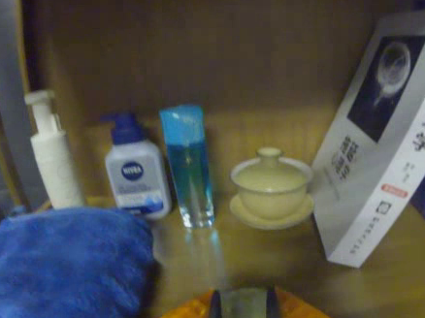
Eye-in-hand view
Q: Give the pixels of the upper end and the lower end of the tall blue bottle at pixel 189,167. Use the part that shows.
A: 180,105 and 200,228
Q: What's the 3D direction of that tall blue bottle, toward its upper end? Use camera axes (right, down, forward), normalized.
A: [-0.10, -0.91, -0.40]
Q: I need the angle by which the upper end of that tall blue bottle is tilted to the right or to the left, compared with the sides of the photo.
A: Left by 9 deg.
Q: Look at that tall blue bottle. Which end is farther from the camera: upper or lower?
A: Lower.
